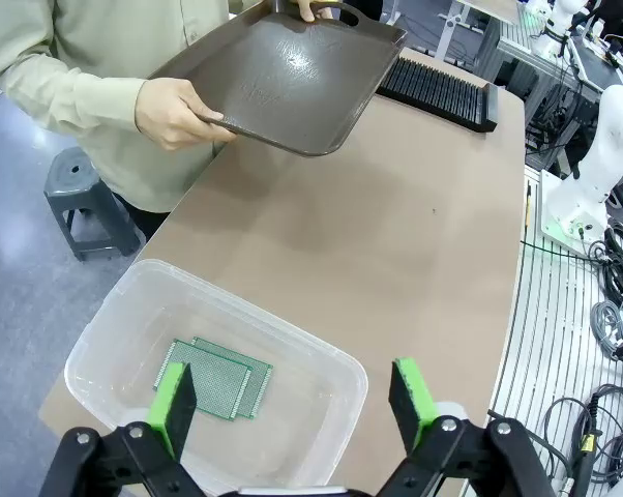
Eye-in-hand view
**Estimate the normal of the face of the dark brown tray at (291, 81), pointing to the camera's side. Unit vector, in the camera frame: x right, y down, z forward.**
[0.03, -0.52, -0.85]

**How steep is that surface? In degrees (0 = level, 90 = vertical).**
4 degrees

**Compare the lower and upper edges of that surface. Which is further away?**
the upper edge

